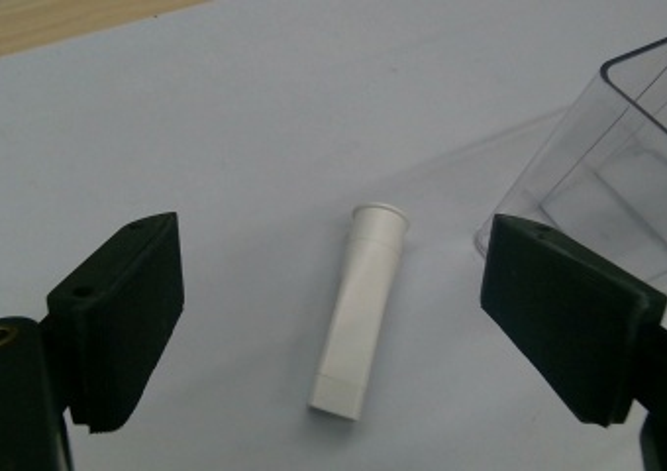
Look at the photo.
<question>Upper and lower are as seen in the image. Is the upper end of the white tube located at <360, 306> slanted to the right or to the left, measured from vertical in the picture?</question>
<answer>To the right</answer>
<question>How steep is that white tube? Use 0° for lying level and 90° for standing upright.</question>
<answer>3 degrees</answer>
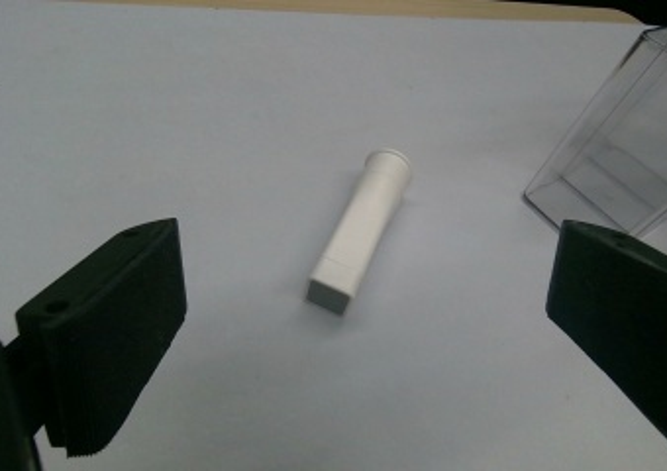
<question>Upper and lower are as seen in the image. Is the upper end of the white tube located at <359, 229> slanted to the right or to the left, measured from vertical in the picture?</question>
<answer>To the right</answer>
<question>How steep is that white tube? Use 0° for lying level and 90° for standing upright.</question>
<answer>3 degrees</answer>
